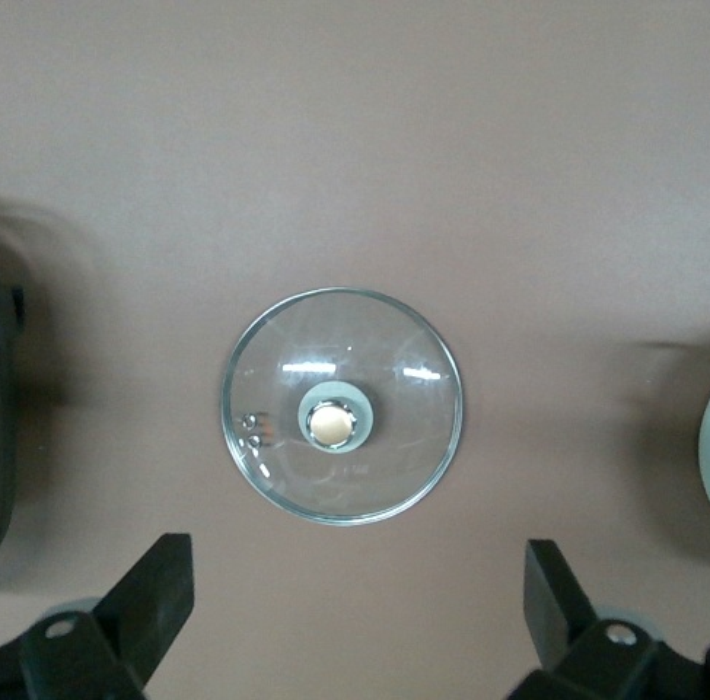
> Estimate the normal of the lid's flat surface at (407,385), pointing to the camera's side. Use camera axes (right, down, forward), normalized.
x=-0.10, y=0.12, z=-0.99
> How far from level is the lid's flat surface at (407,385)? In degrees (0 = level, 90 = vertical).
0 degrees
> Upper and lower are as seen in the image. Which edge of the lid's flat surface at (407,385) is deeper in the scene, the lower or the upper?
Lower
